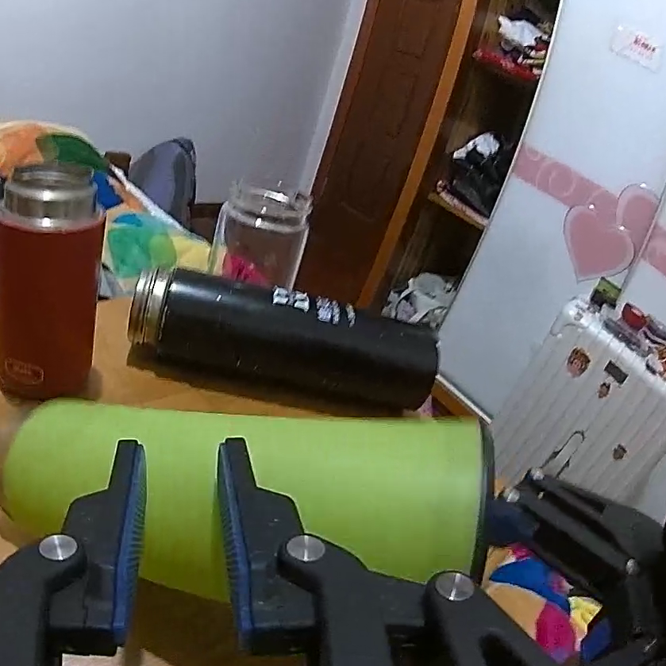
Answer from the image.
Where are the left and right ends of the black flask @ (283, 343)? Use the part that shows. (130, 309) and (435, 378)
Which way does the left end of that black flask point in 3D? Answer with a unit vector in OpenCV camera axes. [-0.94, -0.22, -0.27]
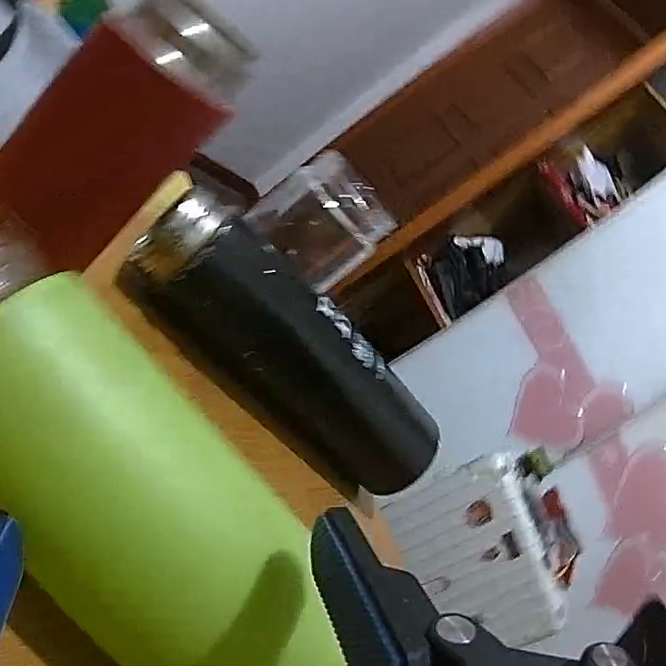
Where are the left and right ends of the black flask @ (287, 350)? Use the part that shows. (153, 224) and (414, 481)
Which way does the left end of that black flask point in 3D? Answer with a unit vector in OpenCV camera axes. [-0.61, -0.65, -0.45]
